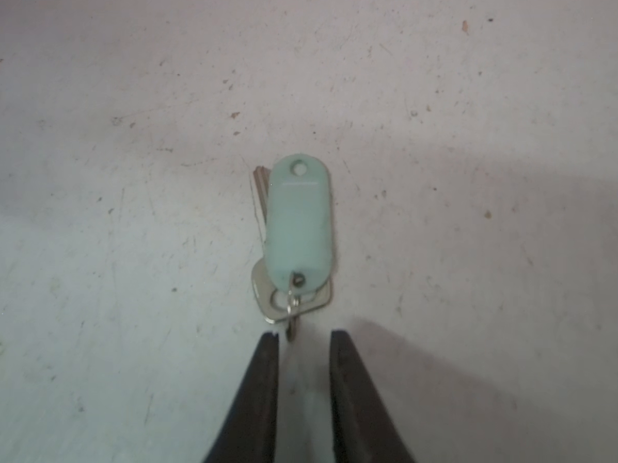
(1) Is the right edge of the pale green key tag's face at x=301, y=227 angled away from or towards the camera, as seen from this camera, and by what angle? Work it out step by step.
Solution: Normal (right, down, forward): x=-0.07, y=-0.36, z=-0.93
Result: 5° towards.
